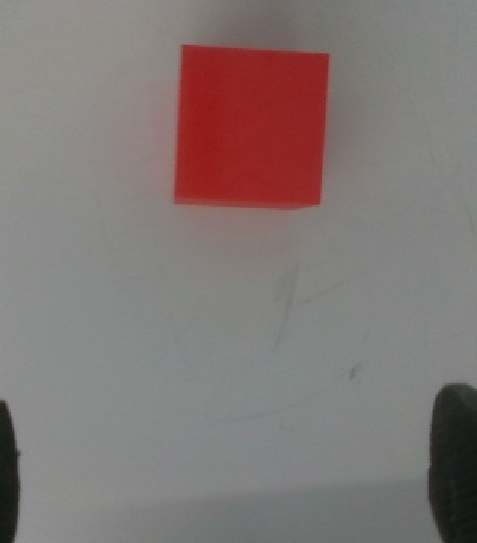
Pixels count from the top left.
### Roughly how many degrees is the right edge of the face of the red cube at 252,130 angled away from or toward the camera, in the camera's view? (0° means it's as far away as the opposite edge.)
away by 7 degrees

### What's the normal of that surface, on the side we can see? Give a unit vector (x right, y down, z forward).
x=0.10, y=0.24, z=-0.97

